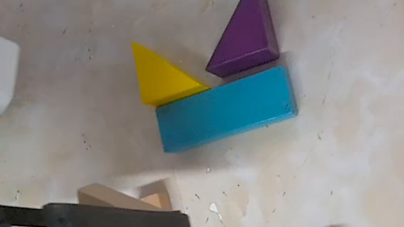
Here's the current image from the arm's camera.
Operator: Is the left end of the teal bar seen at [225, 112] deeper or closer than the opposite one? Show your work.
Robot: Ends: left [159, 136]; right [291, 87]
Axis, right to left (right, down, forward): (-0.88, 0.31, 0.35)
Result: deeper
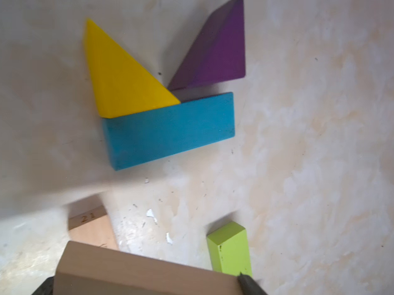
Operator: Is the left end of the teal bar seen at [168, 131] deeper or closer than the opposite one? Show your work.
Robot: Ends: left [107, 151]; right [235, 110]
Axis, right to left (right, down, forward): (-0.81, 0.26, -0.52)
Result: closer
